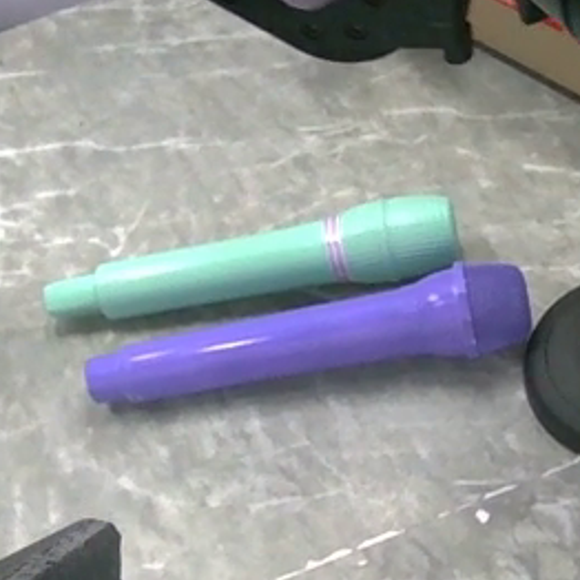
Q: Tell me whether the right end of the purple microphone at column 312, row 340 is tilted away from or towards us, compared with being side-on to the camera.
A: Towards
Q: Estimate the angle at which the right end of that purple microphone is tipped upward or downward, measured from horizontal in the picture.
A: Up by 10 degrees
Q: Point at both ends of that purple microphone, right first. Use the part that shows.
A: column 528, row 301 and column 86, row 382
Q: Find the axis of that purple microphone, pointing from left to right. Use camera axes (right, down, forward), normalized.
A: (0.95, -0.19, -0.25)
